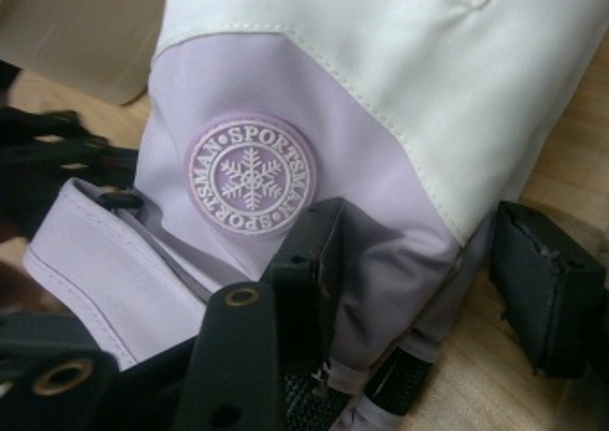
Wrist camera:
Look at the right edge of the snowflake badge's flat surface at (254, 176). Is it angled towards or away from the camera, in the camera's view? towards the camera
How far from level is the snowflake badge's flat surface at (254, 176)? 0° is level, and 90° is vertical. 46°
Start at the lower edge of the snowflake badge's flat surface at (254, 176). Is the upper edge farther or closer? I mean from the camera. closer
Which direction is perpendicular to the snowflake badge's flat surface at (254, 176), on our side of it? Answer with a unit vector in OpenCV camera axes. x=-0.10, y=0.26, z=-0.96
